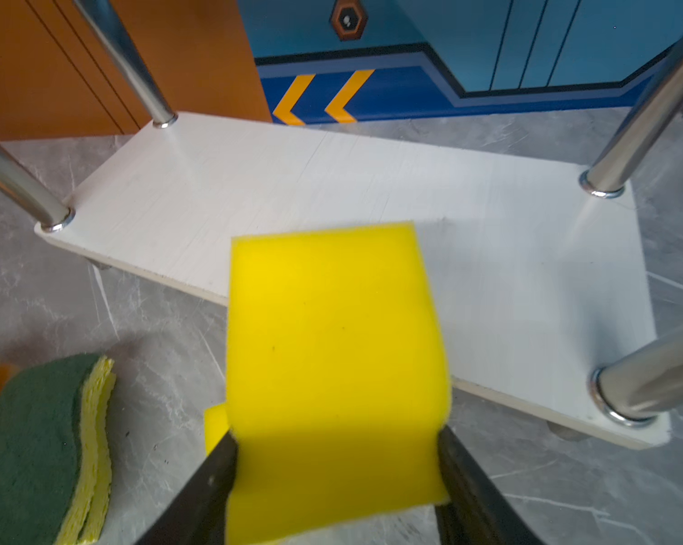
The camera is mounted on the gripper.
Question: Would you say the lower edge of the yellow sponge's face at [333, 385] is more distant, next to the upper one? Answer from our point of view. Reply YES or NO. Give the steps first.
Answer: Normal (right, down, forward): [0.04, -0.49, -0.87]
Result: NO

